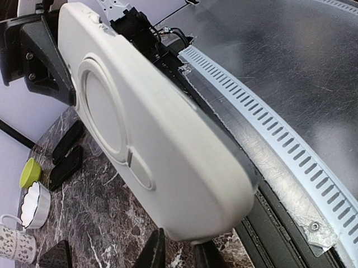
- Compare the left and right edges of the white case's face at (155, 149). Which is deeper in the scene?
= the left edge
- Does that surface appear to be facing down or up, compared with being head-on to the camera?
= down
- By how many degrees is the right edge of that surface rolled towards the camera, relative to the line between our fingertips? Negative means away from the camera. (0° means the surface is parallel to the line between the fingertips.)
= 47
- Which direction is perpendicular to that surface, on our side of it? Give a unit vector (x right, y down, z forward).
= (-0.72, 0.37, -0.58)
